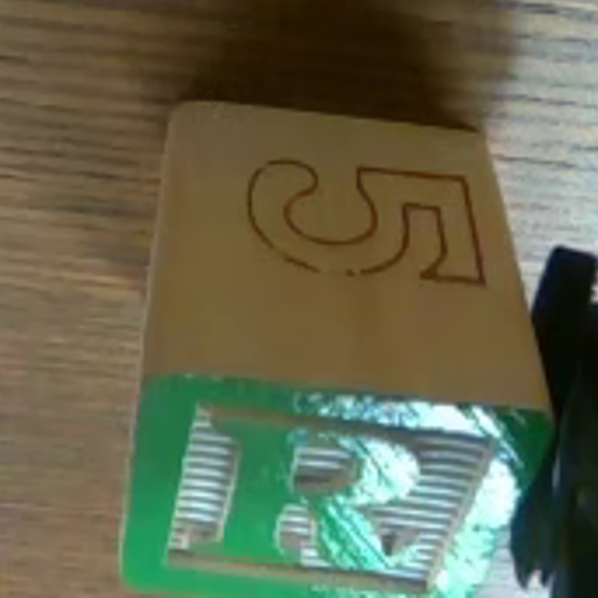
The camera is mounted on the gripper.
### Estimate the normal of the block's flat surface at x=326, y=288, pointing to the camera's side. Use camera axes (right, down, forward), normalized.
x=0.13, y=-0.65, z=-0.74

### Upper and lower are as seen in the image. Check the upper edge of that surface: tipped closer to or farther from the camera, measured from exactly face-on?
Farther

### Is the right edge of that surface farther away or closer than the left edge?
Farther away

